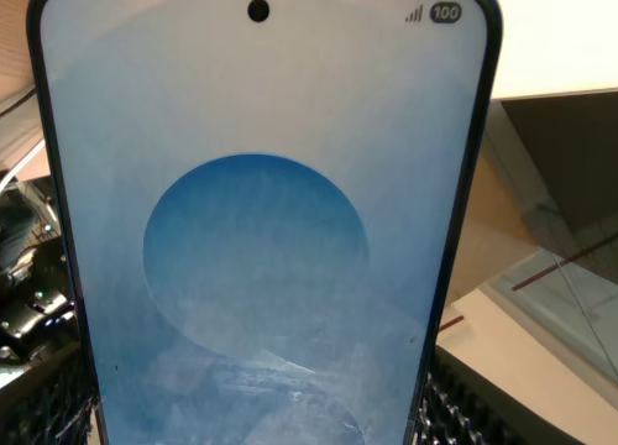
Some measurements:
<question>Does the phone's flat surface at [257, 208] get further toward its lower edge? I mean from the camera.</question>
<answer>Yep.</answer>
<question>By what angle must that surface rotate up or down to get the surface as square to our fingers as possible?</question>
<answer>Turn it down by 6°.</answer>
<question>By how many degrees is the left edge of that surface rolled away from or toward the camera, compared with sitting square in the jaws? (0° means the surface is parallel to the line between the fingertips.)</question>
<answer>Away from the camera by 2°.</answer>
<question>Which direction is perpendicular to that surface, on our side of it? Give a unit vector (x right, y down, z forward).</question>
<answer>[0.07, 0.34, -0.94]</answer>
